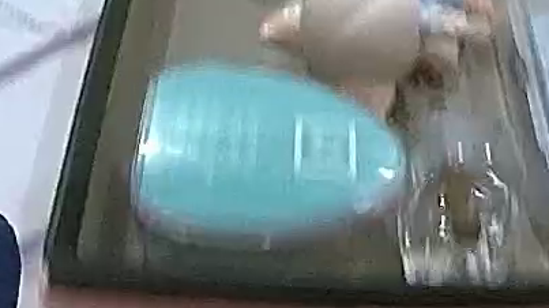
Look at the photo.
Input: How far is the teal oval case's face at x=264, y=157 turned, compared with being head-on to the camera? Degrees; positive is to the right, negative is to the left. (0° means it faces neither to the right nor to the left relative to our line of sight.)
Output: 6
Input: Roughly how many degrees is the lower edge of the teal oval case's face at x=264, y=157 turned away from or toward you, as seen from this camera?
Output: Toward by 35°.
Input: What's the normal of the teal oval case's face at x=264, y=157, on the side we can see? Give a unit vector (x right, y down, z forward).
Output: (0.10, -0.58, -0.81)
